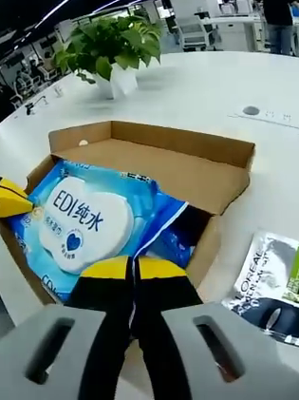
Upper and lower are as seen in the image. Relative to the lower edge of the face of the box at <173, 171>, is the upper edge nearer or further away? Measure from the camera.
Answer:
Further away
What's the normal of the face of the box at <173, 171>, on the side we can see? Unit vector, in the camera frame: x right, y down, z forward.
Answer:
(0.04, -0.88, -0.48)
